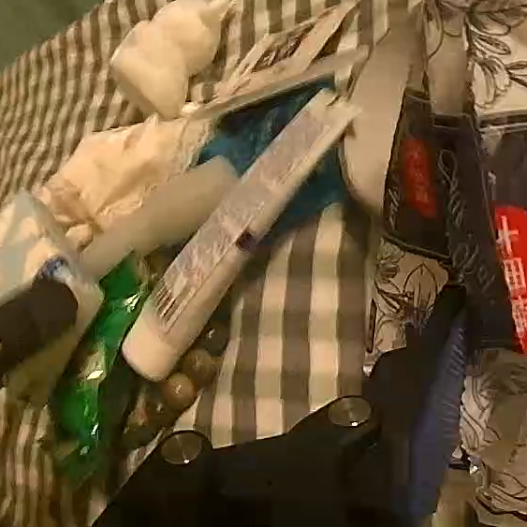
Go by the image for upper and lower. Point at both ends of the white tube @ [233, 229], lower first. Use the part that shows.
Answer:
[137, 372] and [342, 94]
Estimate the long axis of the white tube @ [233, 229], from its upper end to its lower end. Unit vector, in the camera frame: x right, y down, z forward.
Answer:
(-0.61, 0.79, 0.09)
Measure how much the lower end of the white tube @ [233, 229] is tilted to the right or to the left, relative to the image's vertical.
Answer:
36° left.
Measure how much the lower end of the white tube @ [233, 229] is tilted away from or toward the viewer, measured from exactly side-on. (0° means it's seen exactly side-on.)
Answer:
5° away.
